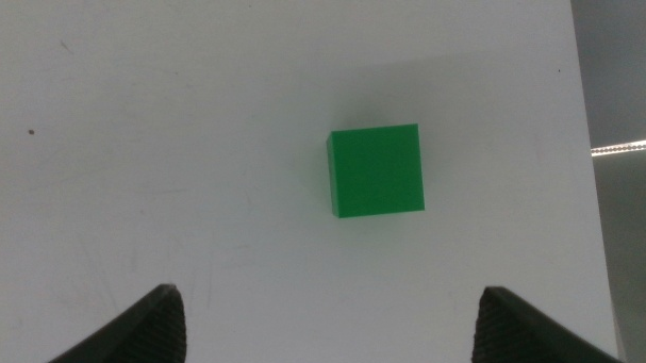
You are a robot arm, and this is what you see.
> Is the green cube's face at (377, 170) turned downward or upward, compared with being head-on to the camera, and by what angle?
Up by 2 deg.
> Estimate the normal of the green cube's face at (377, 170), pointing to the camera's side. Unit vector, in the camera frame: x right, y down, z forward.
x=0.06, y=-0.01, z=-1.00
